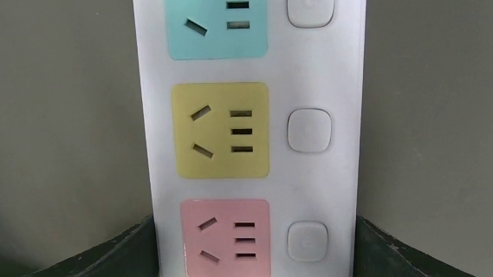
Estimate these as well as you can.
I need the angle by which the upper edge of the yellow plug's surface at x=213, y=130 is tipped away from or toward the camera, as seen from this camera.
5 deg toward
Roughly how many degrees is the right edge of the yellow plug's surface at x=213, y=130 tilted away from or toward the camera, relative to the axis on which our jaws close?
4 deg toward
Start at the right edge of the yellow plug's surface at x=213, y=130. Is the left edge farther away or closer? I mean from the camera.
farther away
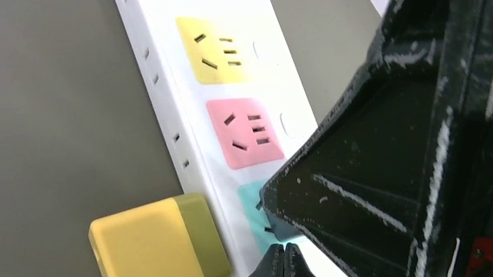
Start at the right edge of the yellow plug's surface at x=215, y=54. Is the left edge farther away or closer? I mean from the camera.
closer
